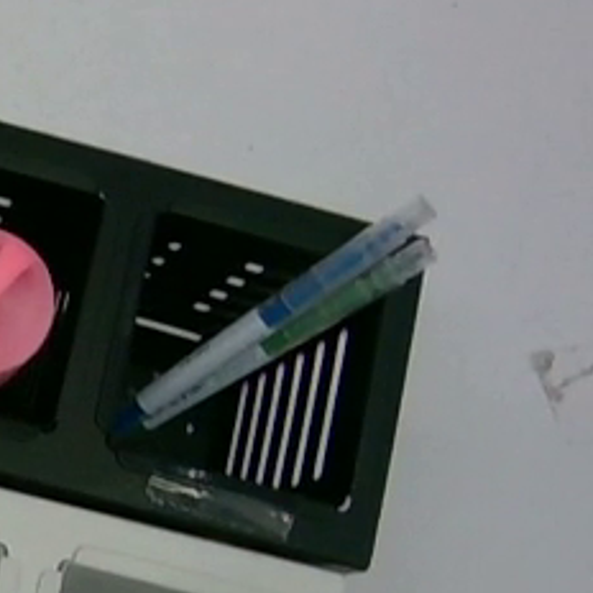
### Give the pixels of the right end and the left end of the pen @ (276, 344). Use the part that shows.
(433, 248) and (139, 429)

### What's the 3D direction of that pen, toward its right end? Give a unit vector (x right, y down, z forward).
x=0.82, y=-0.53, z=-0.21

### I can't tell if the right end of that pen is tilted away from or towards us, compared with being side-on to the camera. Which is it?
towards

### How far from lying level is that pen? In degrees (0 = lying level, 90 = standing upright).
47 deg

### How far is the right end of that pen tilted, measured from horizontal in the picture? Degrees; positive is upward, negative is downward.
32

